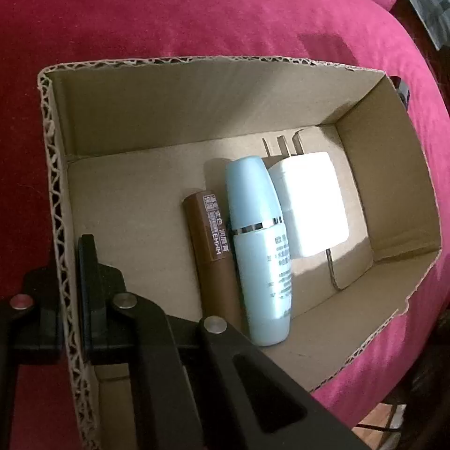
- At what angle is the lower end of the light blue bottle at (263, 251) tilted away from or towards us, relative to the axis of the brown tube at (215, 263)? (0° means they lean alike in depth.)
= 2 deg towards us
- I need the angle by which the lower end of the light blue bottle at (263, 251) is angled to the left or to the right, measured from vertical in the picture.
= 7 deg to the right
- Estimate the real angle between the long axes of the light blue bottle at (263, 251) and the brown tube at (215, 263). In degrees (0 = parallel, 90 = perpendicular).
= 5 deg
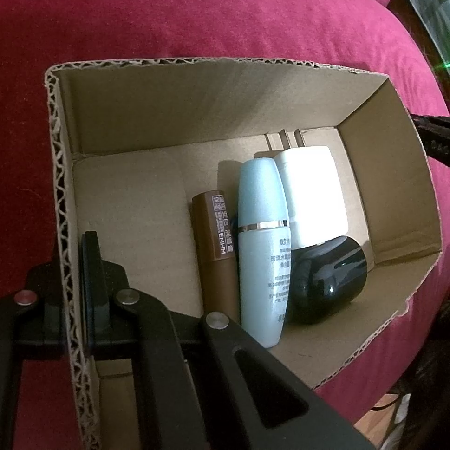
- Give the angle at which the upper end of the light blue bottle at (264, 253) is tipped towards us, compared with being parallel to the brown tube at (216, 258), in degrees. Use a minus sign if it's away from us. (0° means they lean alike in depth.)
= -3
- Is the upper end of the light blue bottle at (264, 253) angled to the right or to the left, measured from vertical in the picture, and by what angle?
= 0 deg
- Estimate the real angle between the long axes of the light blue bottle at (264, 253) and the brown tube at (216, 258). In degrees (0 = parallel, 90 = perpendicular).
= 9 deg
